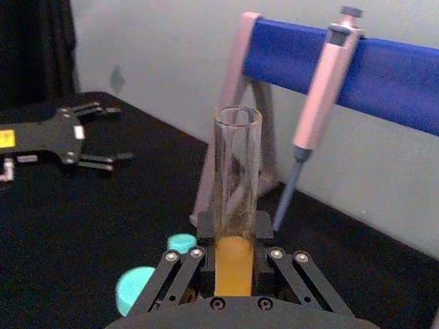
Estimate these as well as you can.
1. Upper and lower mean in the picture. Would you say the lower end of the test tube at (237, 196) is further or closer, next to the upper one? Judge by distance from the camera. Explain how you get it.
Ends: lower (233, 296); upper (240, 107)
Axis, upper to lower (right, down, forward): x=-0.01, y=0.86, z=0.51
Result: further
